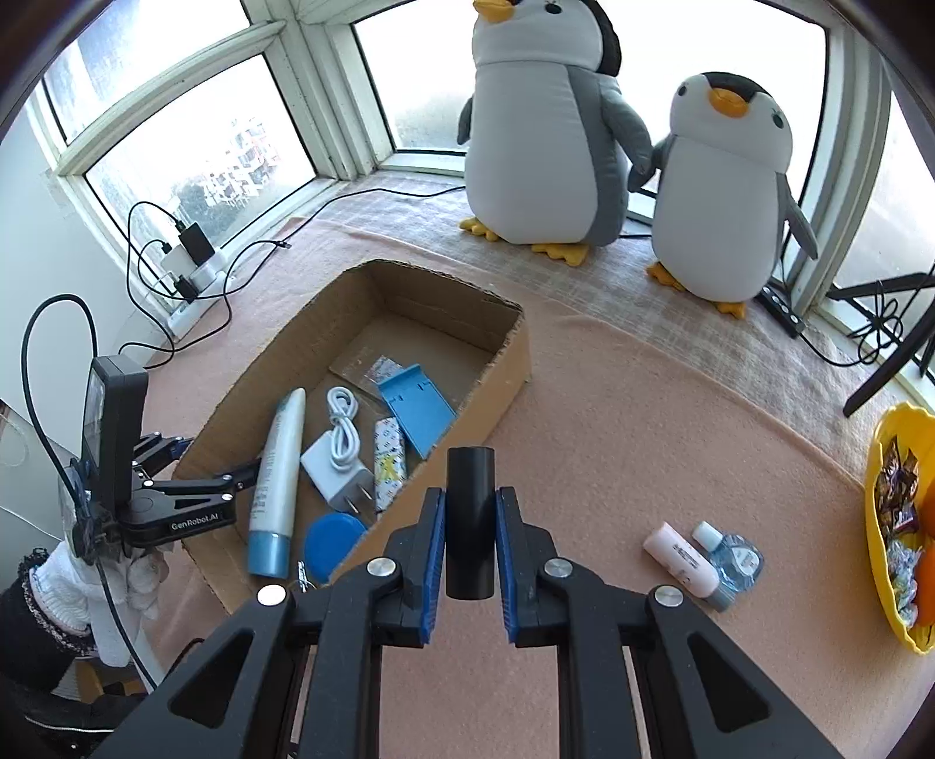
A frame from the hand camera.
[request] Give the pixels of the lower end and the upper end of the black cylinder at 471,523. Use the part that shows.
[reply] 471,599 and 471,447
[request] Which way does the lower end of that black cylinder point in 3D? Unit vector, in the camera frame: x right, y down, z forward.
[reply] (-0.01, 0.97, -0.26)
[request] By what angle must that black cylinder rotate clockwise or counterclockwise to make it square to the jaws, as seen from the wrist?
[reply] 0°
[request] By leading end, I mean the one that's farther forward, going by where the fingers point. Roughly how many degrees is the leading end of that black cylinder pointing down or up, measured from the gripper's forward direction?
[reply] Up by 64°
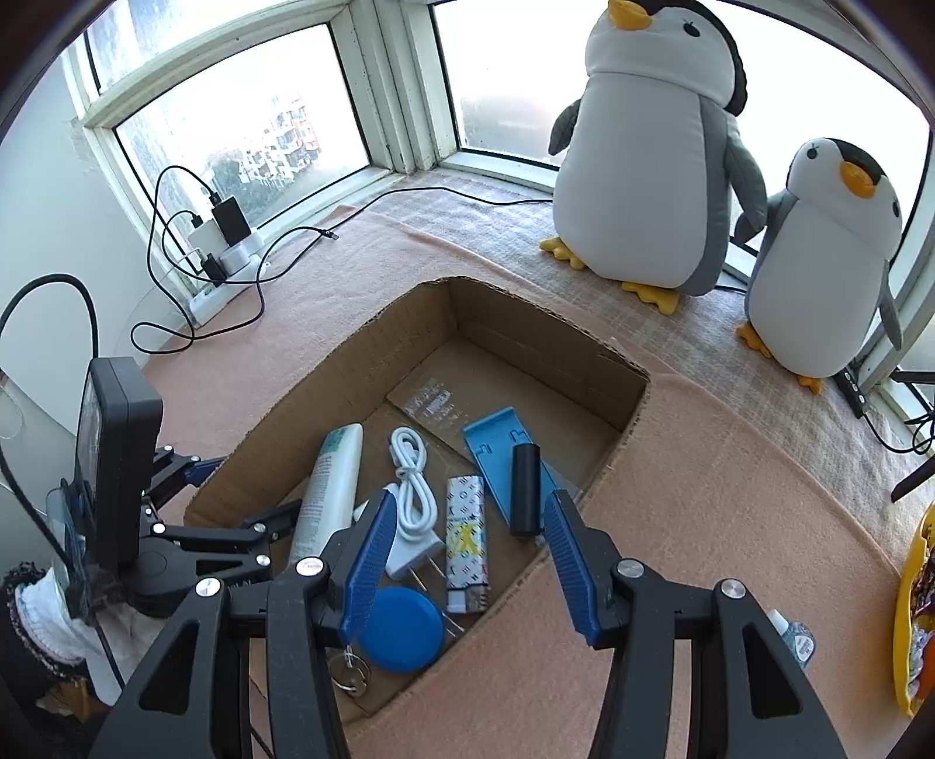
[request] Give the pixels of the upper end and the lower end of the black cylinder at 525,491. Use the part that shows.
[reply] 526,442 and 524,539
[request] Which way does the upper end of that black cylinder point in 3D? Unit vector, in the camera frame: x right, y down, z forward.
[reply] (0.07, -0.87, 0.50)
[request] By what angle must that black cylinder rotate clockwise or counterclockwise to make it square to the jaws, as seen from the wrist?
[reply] Turn it counterclockwise by 5°
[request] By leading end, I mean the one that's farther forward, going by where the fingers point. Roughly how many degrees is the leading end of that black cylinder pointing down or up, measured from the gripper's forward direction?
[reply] Up by 49°
